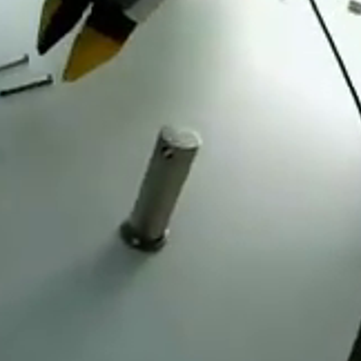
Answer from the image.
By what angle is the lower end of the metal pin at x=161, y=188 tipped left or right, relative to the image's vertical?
21° left
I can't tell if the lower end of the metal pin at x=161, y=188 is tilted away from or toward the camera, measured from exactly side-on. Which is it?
Away from the camera
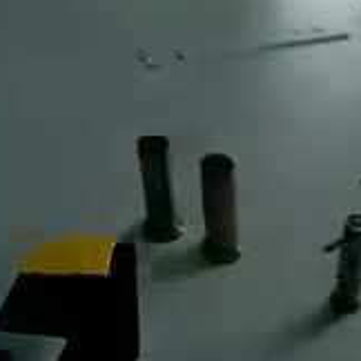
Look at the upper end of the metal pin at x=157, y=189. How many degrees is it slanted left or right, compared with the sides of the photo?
7° left
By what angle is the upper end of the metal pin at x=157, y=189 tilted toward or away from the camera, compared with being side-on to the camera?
38° toward the camera
